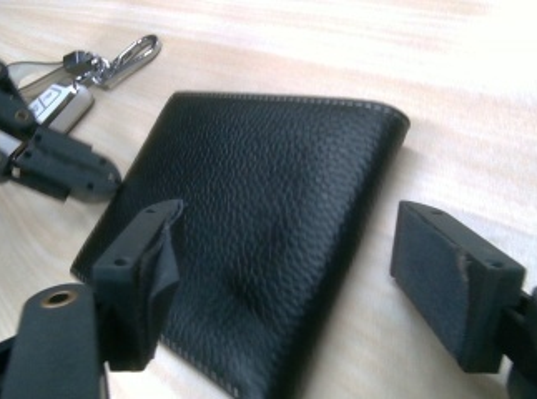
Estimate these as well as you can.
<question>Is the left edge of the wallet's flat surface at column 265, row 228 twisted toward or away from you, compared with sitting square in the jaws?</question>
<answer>Away from me.</answer>
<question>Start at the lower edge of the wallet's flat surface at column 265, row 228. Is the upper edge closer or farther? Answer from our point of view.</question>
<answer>Farther.</answer>
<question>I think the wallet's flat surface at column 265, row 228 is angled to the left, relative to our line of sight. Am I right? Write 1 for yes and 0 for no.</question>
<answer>1</answer>
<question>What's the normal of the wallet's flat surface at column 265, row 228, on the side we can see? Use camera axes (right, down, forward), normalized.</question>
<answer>[-0.40, -0.38, -0.83]</answer>
